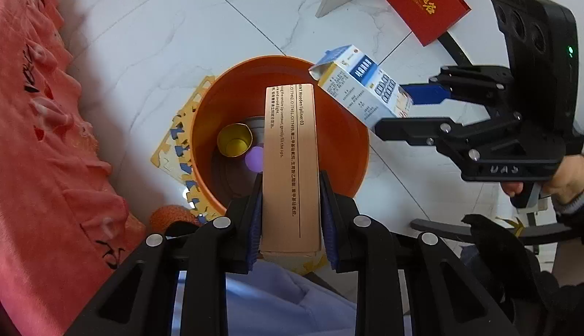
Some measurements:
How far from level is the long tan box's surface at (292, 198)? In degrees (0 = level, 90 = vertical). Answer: 21°
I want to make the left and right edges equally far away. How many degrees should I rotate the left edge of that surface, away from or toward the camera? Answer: Turn it toward the camera by 6°
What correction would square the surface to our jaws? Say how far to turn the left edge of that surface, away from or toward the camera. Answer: Turn it toward the camera by 7°
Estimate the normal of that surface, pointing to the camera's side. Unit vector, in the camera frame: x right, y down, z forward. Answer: (-0.10, -0.26, -0.96)
